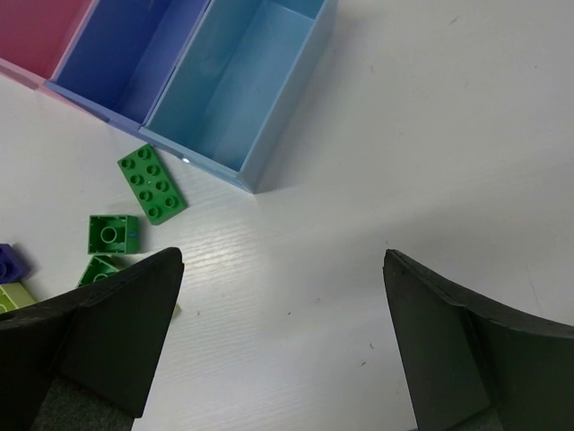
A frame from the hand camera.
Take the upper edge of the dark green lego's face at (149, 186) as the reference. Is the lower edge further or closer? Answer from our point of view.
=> Closer
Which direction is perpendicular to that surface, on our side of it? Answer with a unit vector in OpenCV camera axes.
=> x=-0.03, y=-0.08, z=-1.00
